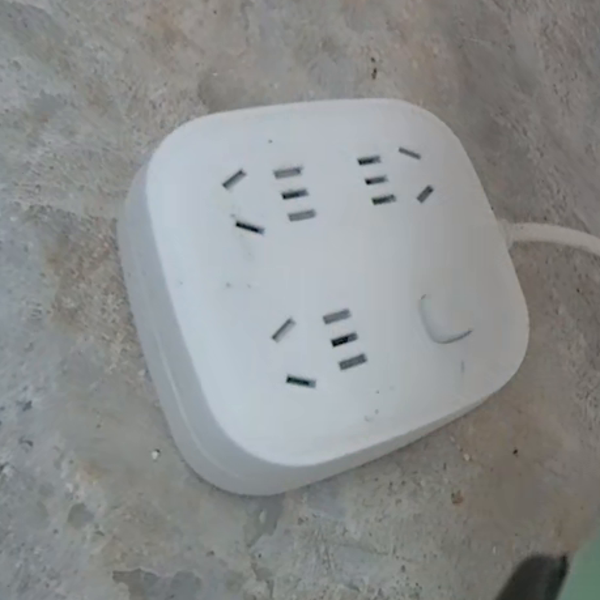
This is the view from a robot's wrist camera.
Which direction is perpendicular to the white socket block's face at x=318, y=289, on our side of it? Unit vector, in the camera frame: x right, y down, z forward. [0.33, -0.36, -0.87]
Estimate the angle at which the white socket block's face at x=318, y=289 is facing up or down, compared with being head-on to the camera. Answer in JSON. {"direction": "up", "degrees": 23}
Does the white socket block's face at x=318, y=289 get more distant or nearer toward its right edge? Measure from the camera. More distant.
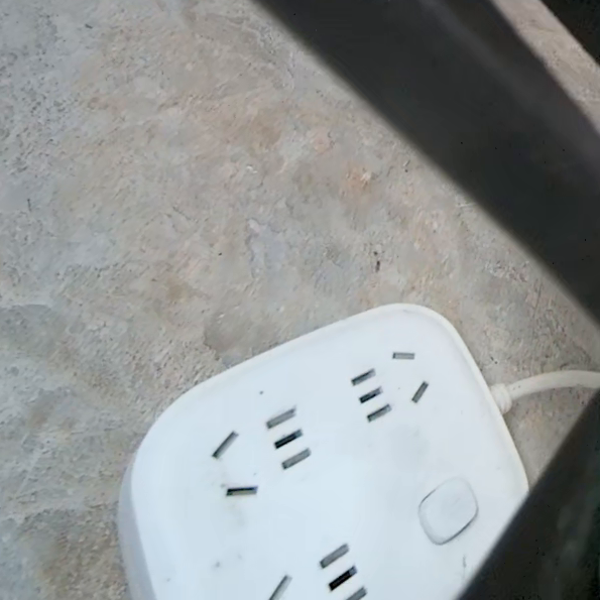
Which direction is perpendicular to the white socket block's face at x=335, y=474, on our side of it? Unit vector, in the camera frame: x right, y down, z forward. [0.18, -0.43, -0.89]
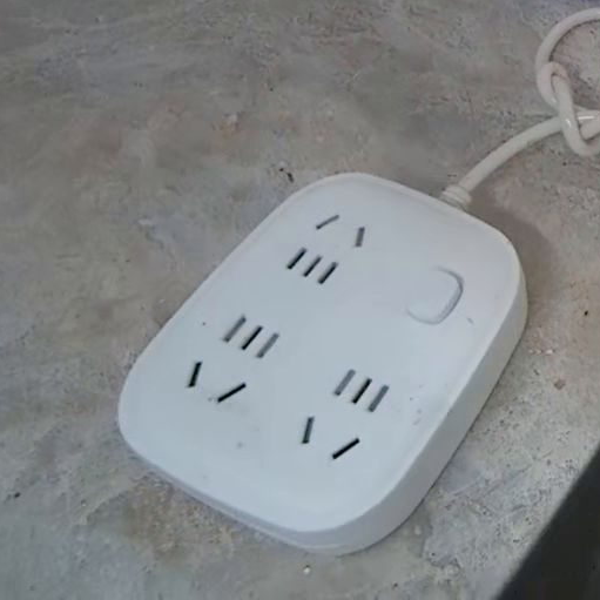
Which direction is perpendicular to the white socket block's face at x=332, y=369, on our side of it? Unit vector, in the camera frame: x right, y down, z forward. [-0.30, -0.44, -0.85]
